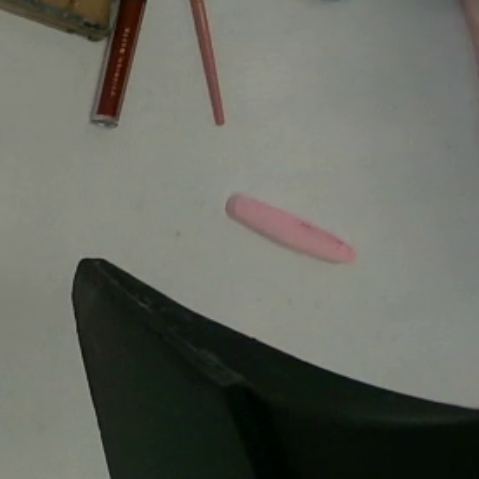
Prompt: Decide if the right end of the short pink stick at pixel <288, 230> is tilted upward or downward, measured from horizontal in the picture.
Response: Downward.

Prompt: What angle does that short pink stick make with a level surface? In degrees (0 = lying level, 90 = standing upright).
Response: 1°.

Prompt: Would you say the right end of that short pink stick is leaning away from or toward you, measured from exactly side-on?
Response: Away from me.

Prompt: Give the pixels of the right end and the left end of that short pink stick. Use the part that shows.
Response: <354, 260> and <227, 202>

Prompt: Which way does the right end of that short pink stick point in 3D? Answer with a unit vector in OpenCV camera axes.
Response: (0.75, 0.36, 0.56)

